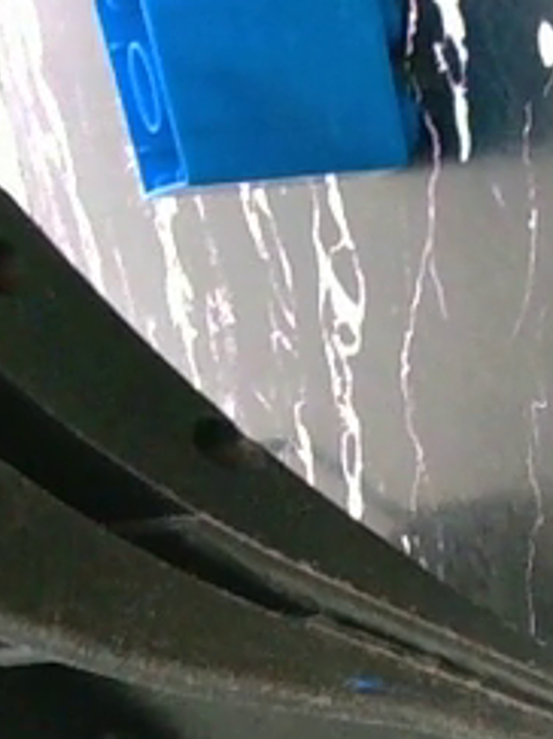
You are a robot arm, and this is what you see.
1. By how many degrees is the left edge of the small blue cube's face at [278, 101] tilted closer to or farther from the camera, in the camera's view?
closer to the camera by 21 deg
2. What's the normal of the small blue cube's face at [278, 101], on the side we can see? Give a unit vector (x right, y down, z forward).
x=0.35, y=0.06, z=-0.93
